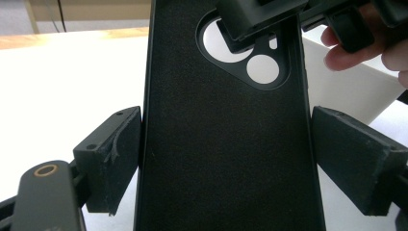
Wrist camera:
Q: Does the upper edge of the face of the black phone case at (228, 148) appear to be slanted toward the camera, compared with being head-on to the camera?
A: No.
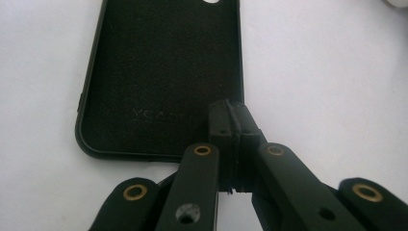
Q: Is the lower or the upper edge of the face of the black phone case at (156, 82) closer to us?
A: Lower.
